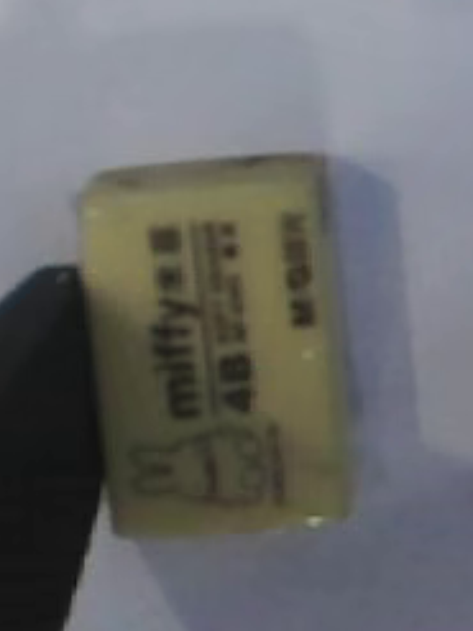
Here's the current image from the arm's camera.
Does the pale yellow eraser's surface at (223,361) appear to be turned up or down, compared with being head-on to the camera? down
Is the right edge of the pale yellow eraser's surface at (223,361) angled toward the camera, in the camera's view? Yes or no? yes
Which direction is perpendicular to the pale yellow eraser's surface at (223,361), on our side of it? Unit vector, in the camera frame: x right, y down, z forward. [-0.18, 0.36, -0.92]
